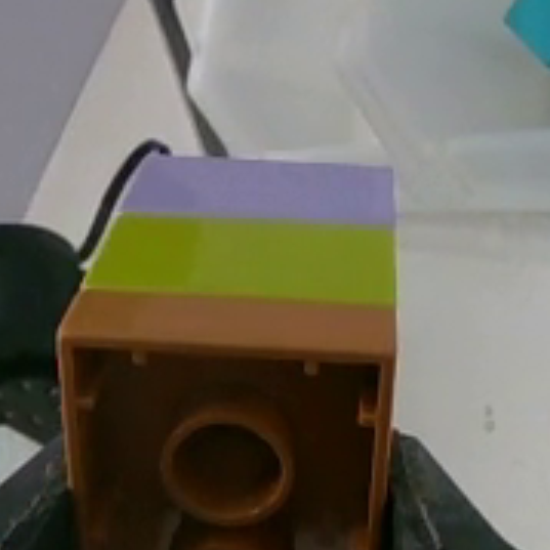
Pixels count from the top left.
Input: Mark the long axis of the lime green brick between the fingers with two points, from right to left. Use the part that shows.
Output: 396,266 and 88,251
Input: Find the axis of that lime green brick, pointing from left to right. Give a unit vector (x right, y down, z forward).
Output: (1.00, 0.05, -0.07)
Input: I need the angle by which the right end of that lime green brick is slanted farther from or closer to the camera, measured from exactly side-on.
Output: 6° closer
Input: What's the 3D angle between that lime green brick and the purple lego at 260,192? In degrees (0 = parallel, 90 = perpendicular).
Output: 2°
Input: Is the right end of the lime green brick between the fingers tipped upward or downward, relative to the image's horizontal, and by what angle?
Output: 3° down
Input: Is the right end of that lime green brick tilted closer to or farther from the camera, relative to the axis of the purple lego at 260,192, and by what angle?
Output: 2° closer
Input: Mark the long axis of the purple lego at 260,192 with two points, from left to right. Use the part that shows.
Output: 125,184 and 396,199
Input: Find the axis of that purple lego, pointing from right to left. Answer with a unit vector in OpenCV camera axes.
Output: (-1.00, -0.06, 0.03)
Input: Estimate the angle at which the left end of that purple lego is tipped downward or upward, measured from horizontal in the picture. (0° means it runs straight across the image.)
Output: 3° up
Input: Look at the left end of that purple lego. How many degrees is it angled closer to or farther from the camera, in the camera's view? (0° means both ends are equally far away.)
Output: 2° farther
